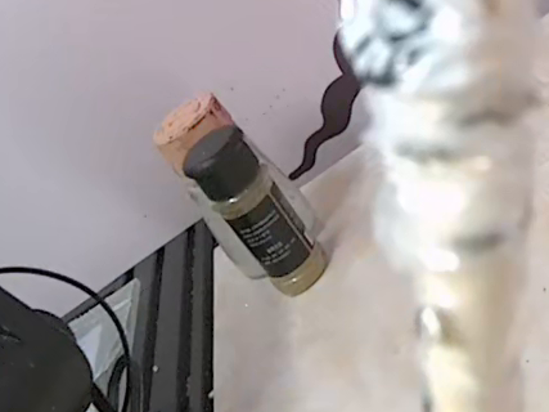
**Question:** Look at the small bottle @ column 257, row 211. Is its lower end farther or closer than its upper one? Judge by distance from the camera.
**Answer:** Farther

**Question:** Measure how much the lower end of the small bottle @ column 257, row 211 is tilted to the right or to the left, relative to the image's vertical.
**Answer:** To the right by 37 deg

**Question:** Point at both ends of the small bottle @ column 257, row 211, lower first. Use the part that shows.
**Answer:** column 312, row 284 and column 201, row 137

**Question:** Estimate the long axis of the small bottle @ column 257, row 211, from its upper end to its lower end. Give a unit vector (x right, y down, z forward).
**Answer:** [0.57, 0.73, 0.38]

